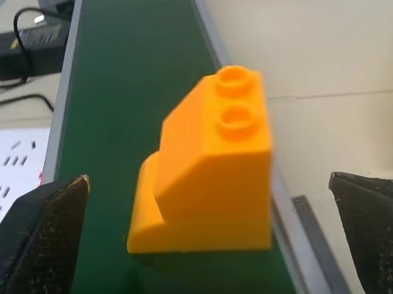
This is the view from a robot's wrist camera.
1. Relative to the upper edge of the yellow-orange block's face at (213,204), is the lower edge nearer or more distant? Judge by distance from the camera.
More distant.
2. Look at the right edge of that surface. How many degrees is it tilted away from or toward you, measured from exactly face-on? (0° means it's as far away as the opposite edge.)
Away from me by 4 degrees.
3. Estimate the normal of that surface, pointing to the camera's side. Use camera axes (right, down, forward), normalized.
[0.01, 0.75, -0.66]
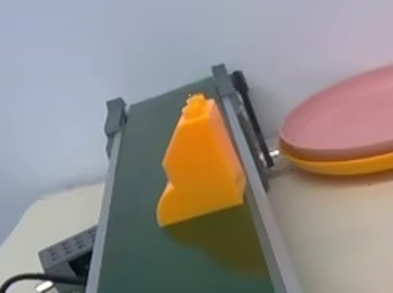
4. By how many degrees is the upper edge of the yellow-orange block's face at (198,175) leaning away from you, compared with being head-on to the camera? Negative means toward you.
-19
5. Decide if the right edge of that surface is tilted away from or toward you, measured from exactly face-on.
Toward me.
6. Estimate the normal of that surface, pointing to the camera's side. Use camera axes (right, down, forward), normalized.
[-0.25, 0.27, -0.93]
